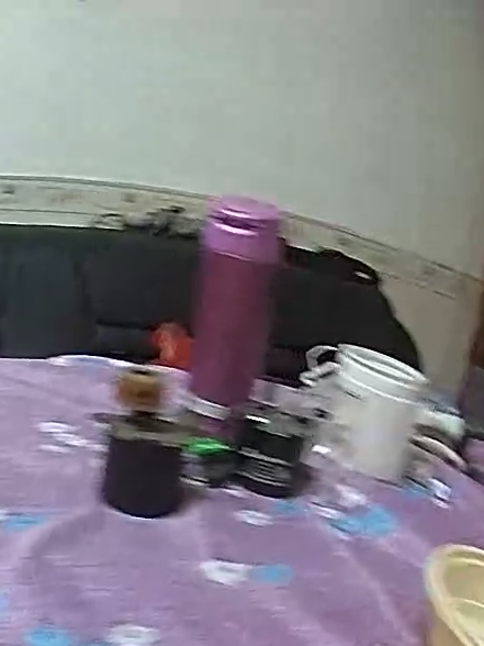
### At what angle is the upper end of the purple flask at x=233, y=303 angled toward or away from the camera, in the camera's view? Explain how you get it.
Ends: upper x=239, y=196; lower x=222, y=410
Axis, lower to upper (right, down, forward): [0.15, -0.97, -0.17]
Result: Toward the camera by 9°.

